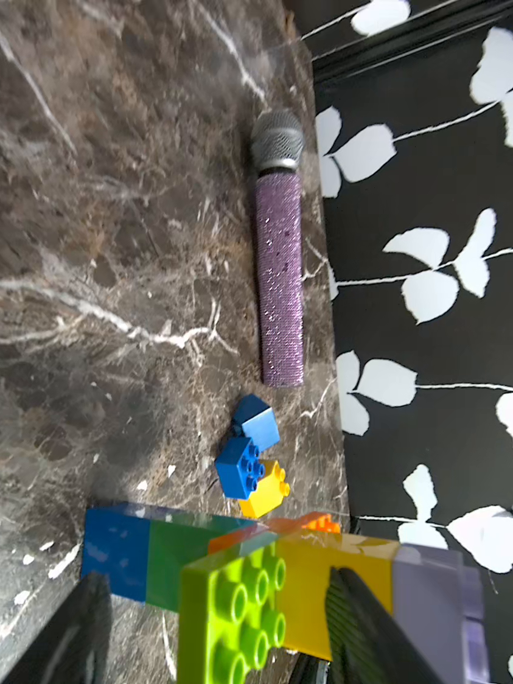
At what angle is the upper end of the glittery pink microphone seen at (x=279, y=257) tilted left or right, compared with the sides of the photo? left by 1 degree
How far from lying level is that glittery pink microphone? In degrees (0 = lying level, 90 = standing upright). 3 degrees
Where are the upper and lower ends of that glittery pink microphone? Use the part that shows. (x=277, y=110) and (x=282, y=386)
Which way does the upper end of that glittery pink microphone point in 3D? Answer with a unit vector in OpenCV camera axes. [-0.02, -1.00, -0.01]
